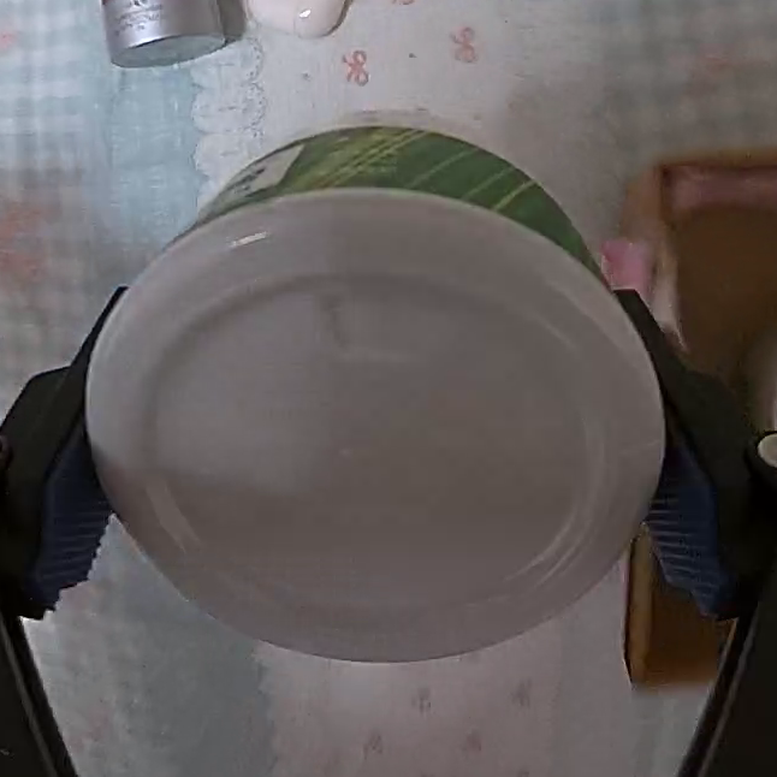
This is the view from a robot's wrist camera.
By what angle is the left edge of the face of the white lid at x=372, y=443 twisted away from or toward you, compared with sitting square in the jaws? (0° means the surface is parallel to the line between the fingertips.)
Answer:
6 deg away from me
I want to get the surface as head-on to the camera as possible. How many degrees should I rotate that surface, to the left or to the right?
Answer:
turn it 7 deg to the right
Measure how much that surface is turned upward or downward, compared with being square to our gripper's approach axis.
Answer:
7 deg upward
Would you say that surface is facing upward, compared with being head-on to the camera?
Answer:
no
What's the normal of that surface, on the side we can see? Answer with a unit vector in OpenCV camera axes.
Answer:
[-0.08, 0.48, -0.87]
